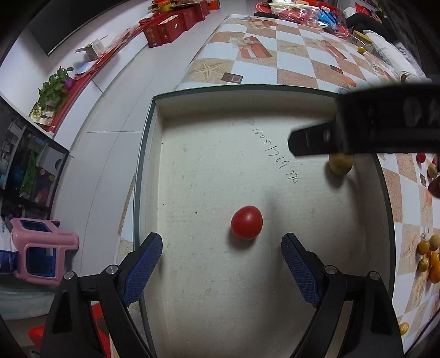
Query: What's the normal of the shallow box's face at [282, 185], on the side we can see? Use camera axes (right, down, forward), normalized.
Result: [-0.07, -0.34, -0.94]
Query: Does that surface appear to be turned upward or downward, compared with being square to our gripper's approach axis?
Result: Up
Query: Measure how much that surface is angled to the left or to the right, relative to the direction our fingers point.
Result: 5° left
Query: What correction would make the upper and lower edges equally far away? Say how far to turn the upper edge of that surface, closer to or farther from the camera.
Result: Turn it 18° closer to the camera
